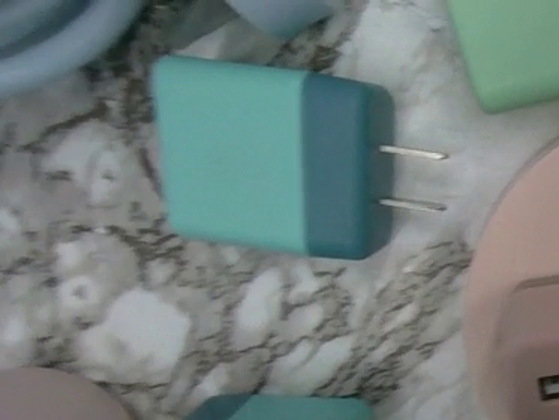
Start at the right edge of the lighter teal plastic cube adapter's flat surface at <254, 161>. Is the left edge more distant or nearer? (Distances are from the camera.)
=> More distant.
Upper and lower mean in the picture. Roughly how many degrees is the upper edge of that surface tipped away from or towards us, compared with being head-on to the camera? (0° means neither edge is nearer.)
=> Towards by 5 degrees.
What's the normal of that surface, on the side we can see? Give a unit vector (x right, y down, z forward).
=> [-0.41, 0.14, -0.90]
